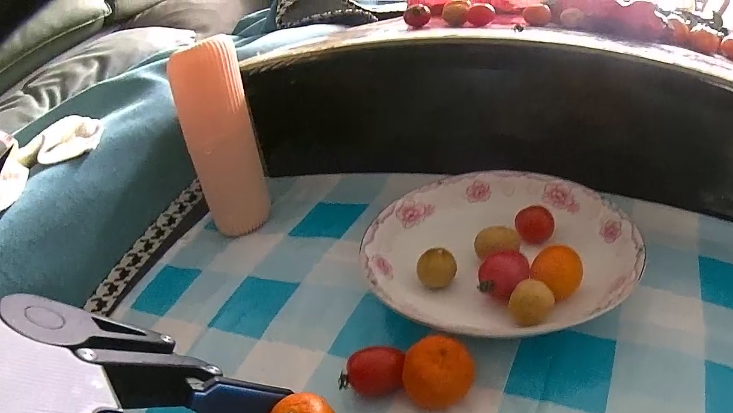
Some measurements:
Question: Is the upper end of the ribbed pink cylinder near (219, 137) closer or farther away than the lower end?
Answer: Closer.

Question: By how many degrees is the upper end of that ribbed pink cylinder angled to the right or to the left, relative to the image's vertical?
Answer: 17° left.

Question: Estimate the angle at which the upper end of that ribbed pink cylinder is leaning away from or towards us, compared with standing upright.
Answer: 1° towards.

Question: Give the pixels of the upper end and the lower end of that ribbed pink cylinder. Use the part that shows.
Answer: (193, 44) and (252, 231)

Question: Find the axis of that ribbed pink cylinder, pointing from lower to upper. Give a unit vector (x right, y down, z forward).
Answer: (-0.18, -0.86, -0.48)

